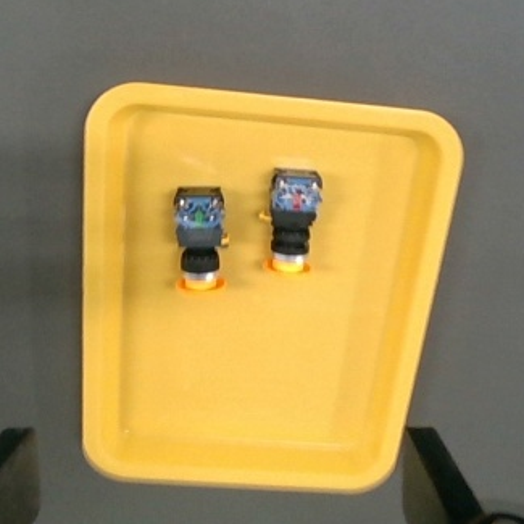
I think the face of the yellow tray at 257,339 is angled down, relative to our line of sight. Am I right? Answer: Yes.
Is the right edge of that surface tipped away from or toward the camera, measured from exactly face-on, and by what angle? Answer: Away by 4 deg.
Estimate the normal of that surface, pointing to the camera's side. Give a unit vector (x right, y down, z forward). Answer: [0.06, 0.39, -0.92]
